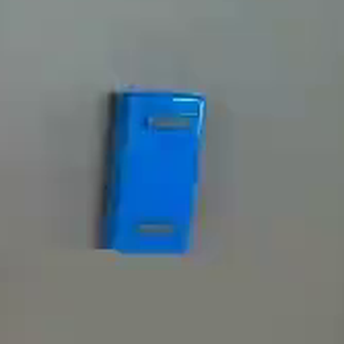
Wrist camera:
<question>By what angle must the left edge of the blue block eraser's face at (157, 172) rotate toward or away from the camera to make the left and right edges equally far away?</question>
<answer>Turn it away from the camera by 18 degrees</answer>
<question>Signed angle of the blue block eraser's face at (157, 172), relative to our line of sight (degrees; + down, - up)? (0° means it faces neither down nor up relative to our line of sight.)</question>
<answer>8</answer>
